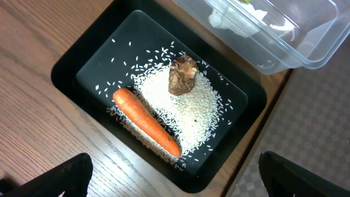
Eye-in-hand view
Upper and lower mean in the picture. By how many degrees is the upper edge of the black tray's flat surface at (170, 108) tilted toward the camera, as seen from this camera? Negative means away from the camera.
-2
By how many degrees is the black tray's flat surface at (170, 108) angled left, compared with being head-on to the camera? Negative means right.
-1
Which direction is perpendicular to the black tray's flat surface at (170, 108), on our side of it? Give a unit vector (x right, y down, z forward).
x=0.04, y=-0.09, z=-1.00
